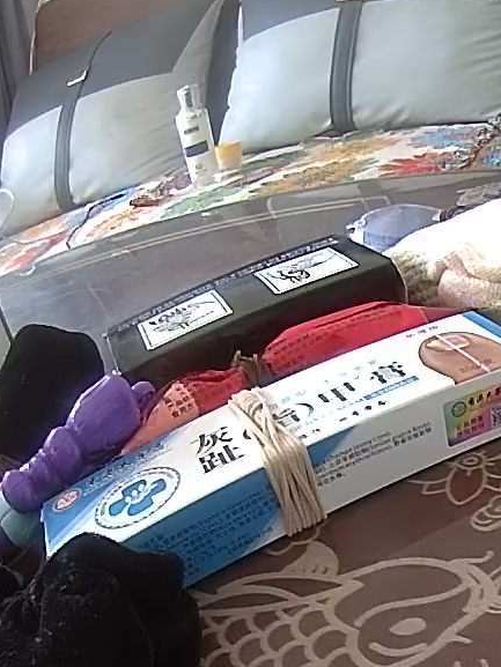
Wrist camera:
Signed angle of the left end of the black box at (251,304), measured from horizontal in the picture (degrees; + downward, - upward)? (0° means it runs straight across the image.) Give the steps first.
Ends: left (115,371); right (393,249)
Result: 24
